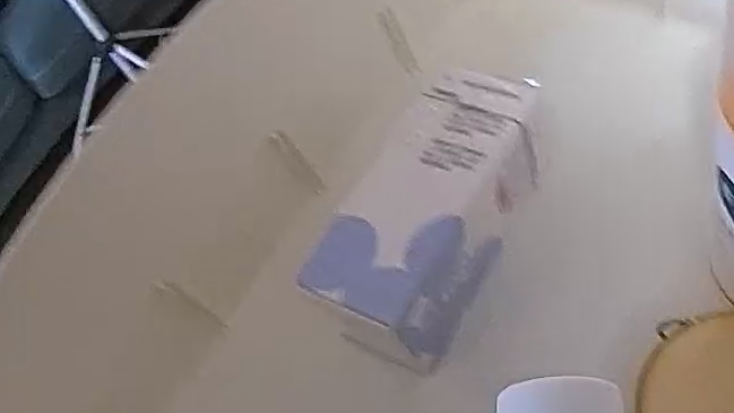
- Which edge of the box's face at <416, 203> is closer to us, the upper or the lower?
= lower
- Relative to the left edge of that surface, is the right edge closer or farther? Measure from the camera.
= closer
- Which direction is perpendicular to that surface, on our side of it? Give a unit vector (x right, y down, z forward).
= x=-0.33, y=-0.53, z=-0.78
